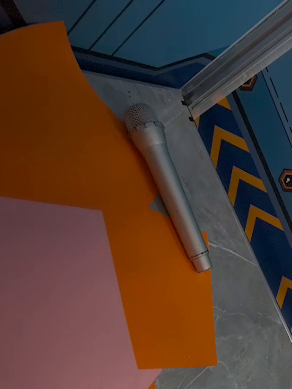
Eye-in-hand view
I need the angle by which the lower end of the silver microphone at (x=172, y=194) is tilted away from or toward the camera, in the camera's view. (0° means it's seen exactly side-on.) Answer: Toward by 8°.
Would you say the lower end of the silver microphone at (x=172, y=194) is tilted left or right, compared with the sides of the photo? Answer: Right.
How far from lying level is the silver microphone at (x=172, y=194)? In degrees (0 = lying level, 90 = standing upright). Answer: 4°.
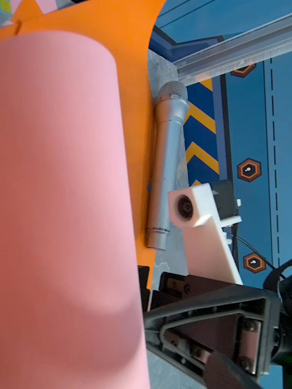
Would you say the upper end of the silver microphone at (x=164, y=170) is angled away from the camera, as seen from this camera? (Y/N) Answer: Y
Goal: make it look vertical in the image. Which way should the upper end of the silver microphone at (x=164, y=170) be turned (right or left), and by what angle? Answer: Turn it left by 7°.
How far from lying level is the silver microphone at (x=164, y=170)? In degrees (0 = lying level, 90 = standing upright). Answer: 5°.
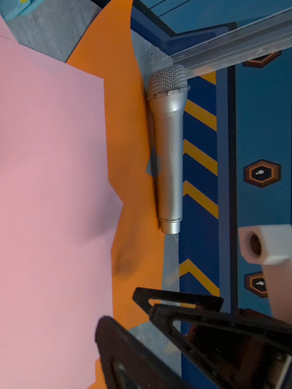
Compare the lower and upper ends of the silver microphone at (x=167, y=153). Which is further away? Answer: Lower.
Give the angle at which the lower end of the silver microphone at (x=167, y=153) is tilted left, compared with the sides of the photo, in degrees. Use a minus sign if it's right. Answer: -2
